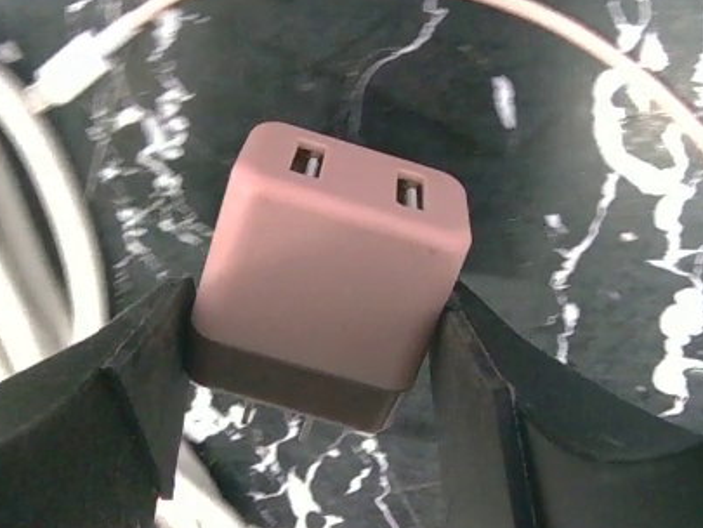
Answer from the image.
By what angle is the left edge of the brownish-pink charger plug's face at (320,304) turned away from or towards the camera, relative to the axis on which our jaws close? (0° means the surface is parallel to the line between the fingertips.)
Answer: 3° away from the camera.
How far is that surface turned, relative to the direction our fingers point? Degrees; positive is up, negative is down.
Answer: 24
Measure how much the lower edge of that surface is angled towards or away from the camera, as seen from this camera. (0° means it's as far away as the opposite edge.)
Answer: 33° away from the camera.
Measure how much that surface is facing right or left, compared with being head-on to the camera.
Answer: 4° left.
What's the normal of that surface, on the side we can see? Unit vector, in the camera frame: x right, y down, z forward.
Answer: [-0.03, 0.50, -0.87]
